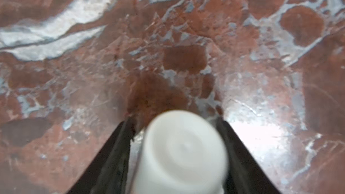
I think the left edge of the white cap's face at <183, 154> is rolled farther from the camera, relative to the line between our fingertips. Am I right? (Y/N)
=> N
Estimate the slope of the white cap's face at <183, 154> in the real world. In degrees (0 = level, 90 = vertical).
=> 67°.
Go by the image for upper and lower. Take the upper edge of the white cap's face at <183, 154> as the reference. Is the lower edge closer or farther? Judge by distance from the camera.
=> Closer.
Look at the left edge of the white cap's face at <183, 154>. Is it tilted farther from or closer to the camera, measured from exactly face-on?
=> Closer.
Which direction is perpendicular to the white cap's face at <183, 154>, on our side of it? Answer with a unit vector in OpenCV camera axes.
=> (0.17, -0.55, -0.82)
